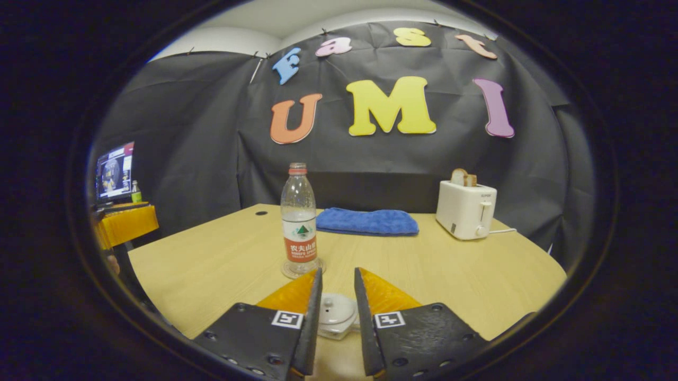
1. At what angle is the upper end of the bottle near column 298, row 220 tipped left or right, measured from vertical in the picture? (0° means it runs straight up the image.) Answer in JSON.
{"direction": "left", "degrees": 4}
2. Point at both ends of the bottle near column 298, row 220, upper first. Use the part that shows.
column 296, row 163 and column 305, row 277
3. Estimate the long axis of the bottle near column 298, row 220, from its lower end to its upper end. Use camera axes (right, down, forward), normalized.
x=-0.01, y=-1.00, z=-0.06
